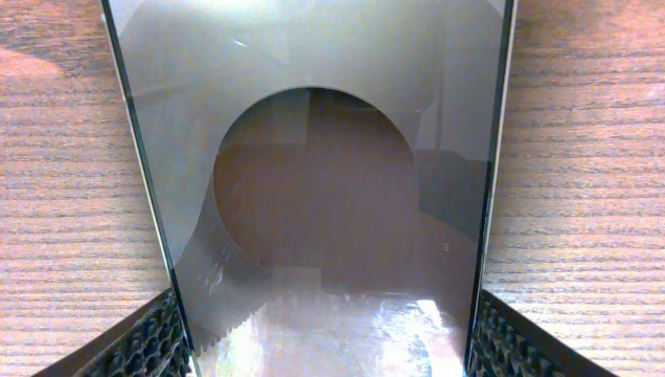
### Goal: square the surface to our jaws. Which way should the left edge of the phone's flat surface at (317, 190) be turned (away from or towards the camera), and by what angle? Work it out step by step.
Normal (right, down, forward): [-0.03, 0.34, -0.94]
Line between the fingertips: [1.00, 0.01, -0.01]
Result: Turn it 1 degree towards the camera

